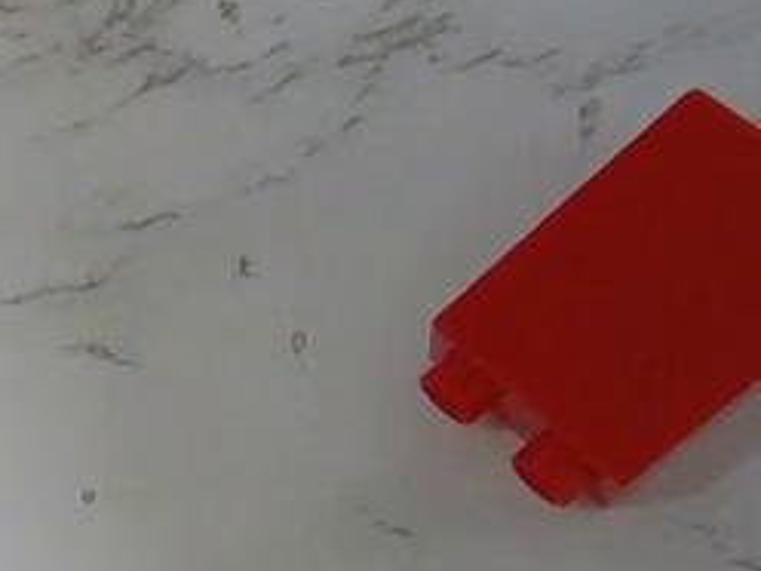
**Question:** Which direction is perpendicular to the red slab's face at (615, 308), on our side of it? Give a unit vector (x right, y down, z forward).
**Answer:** (-0.03, -0.34, -0.94)

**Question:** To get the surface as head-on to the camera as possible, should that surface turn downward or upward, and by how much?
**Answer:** Turn it 19 degrees downward.

